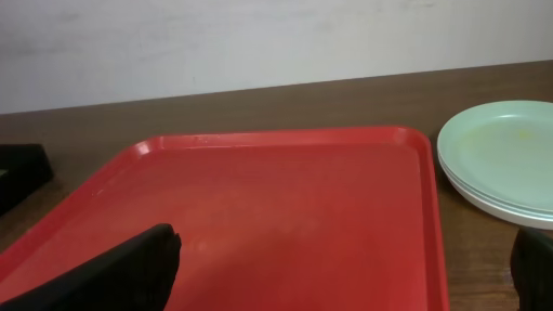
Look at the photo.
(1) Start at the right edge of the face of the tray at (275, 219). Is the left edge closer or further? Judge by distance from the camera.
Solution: further
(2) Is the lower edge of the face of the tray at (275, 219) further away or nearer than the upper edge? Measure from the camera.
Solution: nearer
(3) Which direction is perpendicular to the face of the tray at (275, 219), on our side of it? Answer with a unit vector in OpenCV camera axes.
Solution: [-0.23, -0.81, -0.54]
